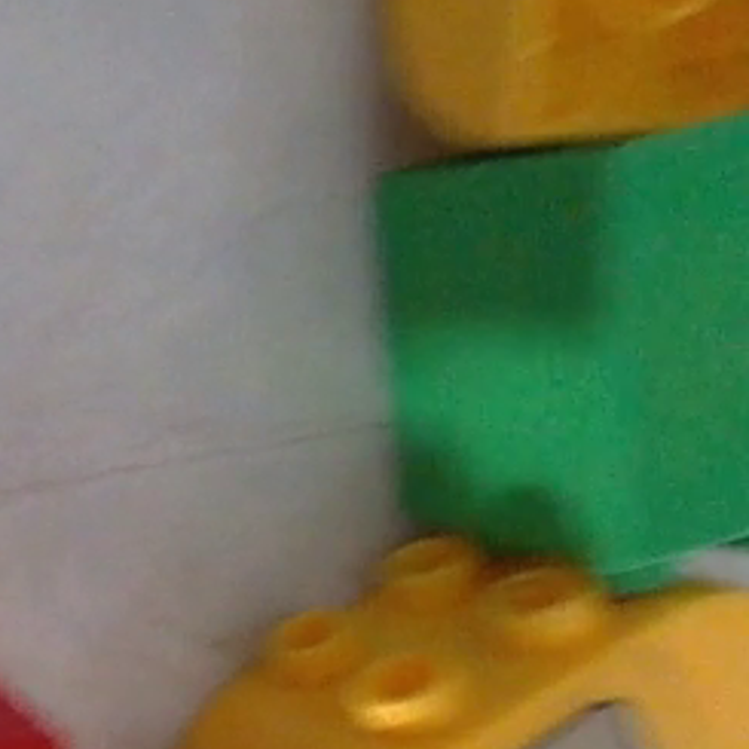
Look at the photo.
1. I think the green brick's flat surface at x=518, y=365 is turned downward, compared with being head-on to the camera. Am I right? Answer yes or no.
yes
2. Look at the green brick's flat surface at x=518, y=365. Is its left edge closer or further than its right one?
further
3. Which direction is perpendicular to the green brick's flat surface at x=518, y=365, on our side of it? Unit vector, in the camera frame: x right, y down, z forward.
[-0.80, 0.21, -0.57]
